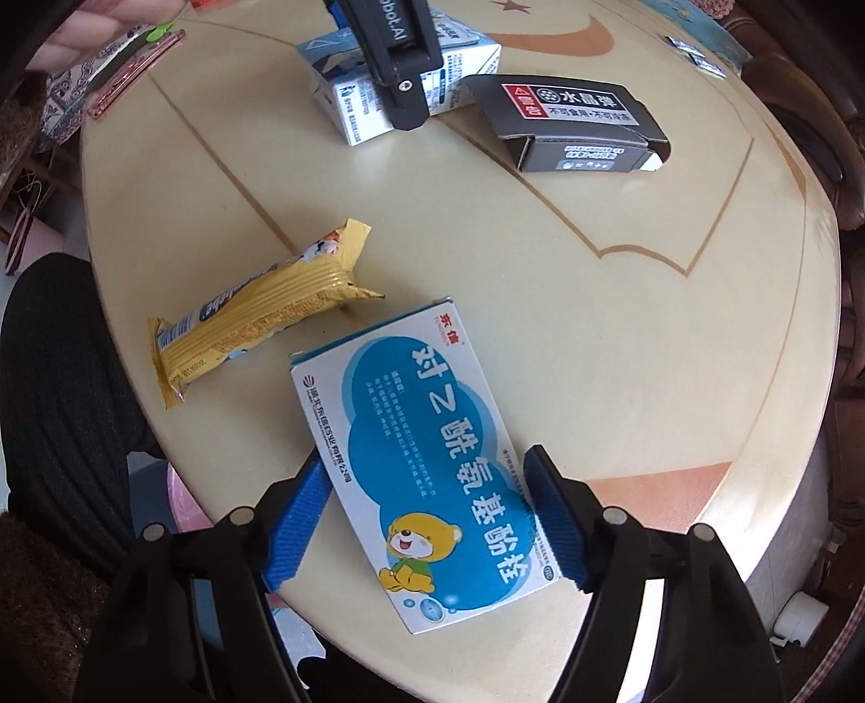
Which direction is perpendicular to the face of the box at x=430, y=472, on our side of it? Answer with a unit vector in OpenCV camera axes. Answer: x=0.00, y=-0.17, z=-0.99
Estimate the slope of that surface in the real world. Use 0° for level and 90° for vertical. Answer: 3°
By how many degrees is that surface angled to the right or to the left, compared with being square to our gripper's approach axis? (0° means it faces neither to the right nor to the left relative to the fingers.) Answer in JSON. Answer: {"direction": "left", "degrees": 1}
